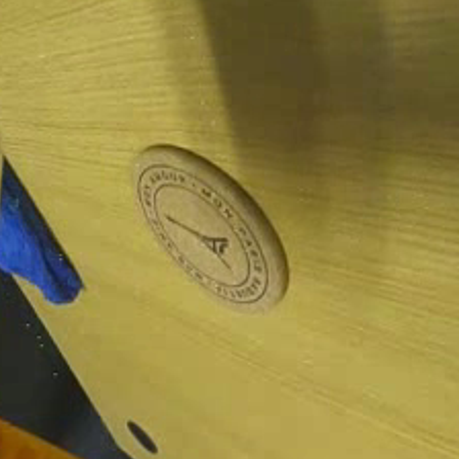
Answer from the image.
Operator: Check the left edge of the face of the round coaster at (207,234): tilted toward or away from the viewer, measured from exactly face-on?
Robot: away
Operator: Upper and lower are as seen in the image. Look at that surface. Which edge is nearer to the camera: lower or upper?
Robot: upper
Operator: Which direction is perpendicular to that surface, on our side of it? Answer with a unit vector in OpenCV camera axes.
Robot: [-0.61, 0.62, -0.49]
